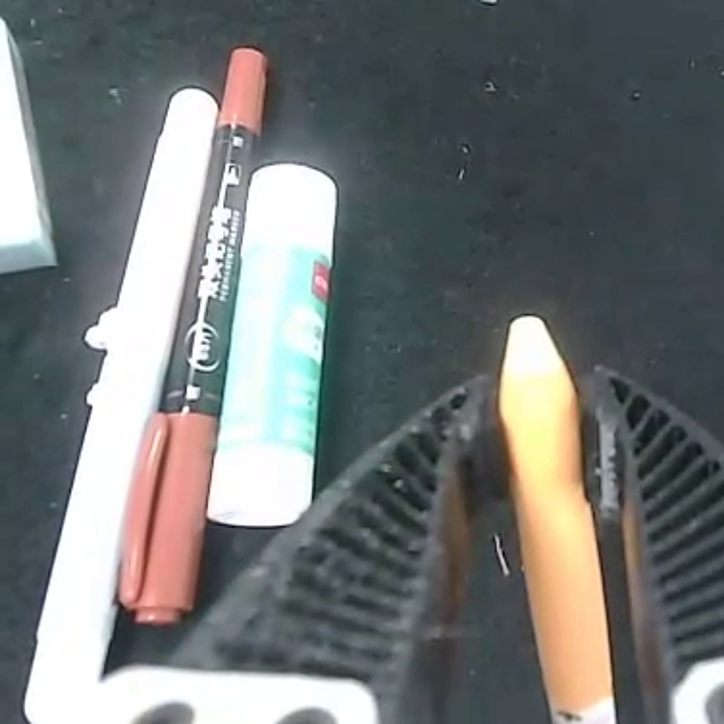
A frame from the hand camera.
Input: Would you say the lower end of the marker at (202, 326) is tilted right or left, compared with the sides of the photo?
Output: Left.
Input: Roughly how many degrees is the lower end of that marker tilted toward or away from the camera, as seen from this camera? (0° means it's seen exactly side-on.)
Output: Toward by 26°.
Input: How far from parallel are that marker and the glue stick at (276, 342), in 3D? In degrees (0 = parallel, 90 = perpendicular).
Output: 3°.
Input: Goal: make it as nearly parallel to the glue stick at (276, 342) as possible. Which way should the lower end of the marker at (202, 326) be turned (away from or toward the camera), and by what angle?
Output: Turn it away from the camera by 1°.
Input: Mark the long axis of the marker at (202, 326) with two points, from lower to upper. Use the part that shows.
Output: (148, 623) and (253, 50)
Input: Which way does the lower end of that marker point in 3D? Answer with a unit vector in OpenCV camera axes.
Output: (-0.07, 0.92, -0.39)
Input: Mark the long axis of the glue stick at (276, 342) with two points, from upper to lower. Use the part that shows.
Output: (289, 164) and (261, 526)
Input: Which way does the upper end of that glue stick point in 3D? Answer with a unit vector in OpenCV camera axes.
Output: (0.02, -0.93, 0.36)
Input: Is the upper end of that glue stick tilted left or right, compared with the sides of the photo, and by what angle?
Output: Right by 4°.
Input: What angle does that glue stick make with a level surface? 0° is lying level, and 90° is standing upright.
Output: 0°.
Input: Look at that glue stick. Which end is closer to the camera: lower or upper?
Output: Lower.
